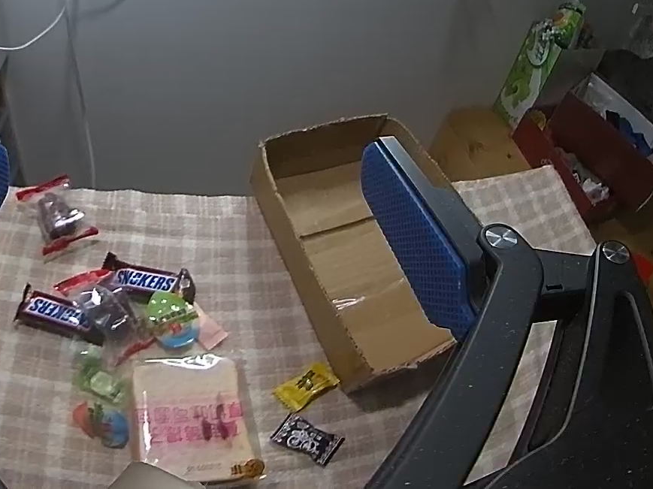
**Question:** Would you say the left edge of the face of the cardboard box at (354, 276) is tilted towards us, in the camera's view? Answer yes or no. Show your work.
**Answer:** Normal (right, down, forward): [0.27, -0.52, -0.81]
Result: Yes

